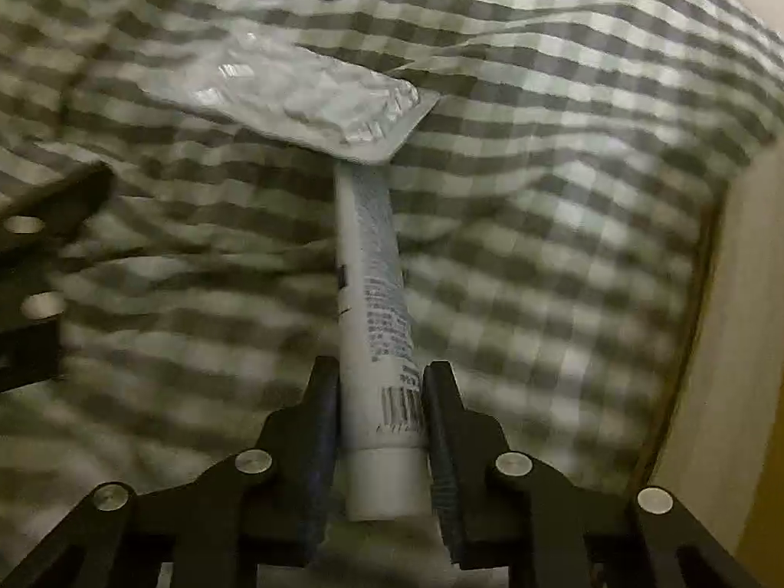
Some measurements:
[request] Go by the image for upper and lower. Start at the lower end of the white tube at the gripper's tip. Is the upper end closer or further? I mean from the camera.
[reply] Further
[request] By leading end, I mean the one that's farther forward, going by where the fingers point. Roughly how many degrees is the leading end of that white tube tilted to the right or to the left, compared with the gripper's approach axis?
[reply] 5 degrees to the left
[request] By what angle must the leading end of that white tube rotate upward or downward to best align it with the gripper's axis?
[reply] Turn it 34 degrees downward
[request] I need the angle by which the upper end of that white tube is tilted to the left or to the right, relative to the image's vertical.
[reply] 4 degrees to the left
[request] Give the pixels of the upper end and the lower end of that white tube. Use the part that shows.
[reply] 363,161 and 389,520
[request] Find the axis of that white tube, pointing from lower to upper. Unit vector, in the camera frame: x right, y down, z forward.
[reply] x=-0.08, y=-0.81, z=0.59
